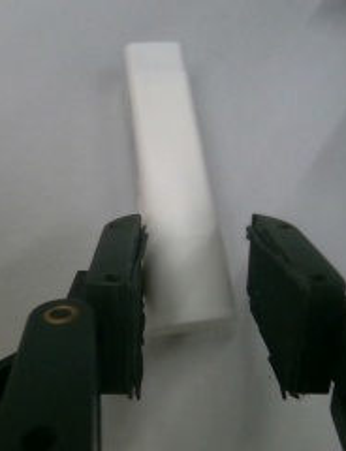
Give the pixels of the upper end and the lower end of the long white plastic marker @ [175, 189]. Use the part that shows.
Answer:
[155, 40] and [195, 330]
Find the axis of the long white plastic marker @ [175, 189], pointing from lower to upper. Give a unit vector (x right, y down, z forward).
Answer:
[-0.12, -0.92, 0.39]
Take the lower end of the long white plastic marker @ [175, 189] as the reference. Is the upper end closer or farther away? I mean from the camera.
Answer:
Farther away.
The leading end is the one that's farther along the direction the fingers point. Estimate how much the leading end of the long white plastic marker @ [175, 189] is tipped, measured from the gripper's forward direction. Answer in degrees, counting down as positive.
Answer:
-49
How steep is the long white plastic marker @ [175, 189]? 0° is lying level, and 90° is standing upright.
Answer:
4°.
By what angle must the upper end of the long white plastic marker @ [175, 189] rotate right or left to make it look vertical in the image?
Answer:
Turn it 8° right.
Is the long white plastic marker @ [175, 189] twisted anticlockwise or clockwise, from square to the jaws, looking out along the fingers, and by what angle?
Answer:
8° anticlockwise.
